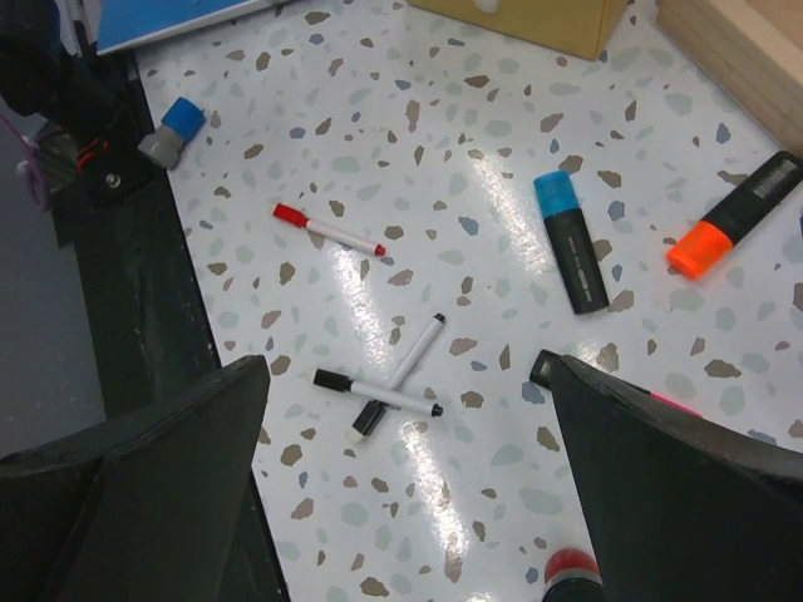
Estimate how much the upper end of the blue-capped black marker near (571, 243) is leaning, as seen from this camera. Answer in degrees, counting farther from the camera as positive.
17

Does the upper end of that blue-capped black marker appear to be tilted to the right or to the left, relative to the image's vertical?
To the left.

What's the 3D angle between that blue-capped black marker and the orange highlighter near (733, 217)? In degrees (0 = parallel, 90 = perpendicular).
59°.

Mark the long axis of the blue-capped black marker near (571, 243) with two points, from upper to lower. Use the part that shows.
(548, 174) and (593, 311)

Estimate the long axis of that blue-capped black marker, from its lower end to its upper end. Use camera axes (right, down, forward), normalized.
[-0.21, -0.94, 0.26]

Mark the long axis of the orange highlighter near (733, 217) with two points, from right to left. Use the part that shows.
(795, 155) and (679, 271)

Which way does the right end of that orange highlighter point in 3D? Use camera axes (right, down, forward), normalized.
[0.71, -0.70, -0.01]

